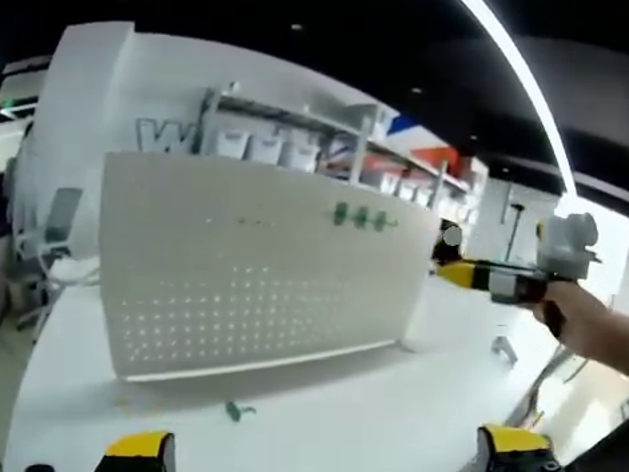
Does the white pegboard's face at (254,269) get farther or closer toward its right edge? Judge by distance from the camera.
farther
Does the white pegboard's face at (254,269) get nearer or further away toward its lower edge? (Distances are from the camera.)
further away
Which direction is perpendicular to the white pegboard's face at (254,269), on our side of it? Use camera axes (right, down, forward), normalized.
x=0.51, y=0.24, z=-0.83
